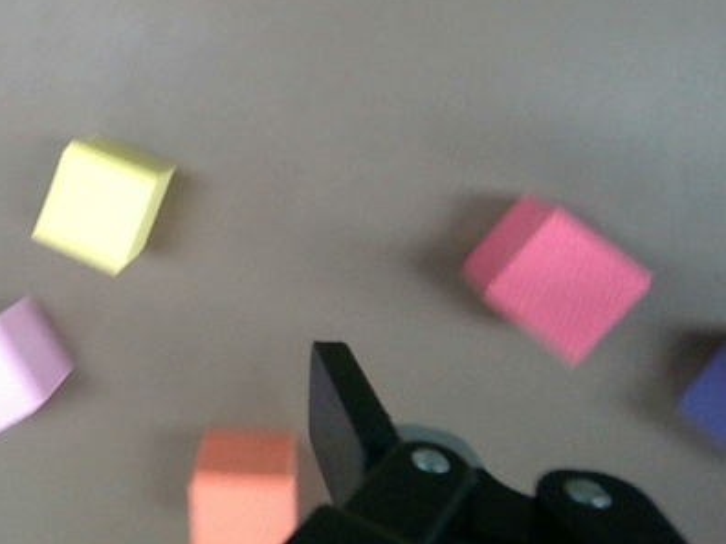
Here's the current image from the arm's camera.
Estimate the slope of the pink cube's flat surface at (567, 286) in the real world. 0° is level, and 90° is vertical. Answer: 1°
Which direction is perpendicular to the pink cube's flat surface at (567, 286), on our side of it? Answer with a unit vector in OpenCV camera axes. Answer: [0.06, 0.25, -0.97]
